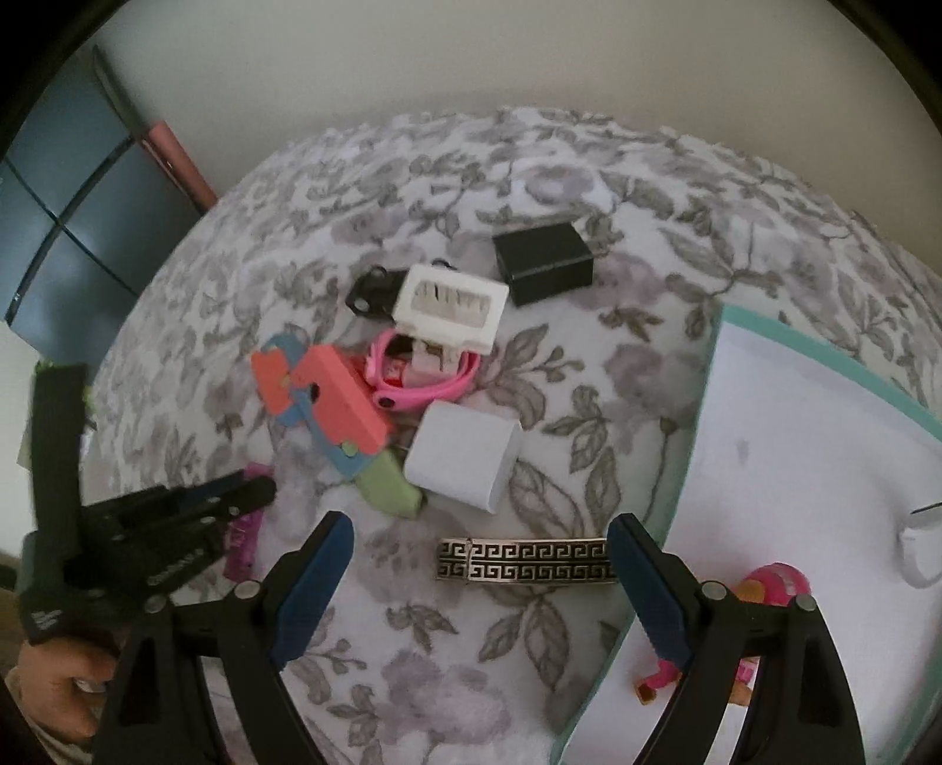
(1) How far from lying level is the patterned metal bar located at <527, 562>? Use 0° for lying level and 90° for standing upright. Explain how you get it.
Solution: Ends: right <617, 560>; left <436, 558>
Axis, left to right (right, down, forward): x=0.96, y=-0.08, z=-0.25
Up: x=-0.25, y=-0.46, z=-0.85
Result: 1 deg
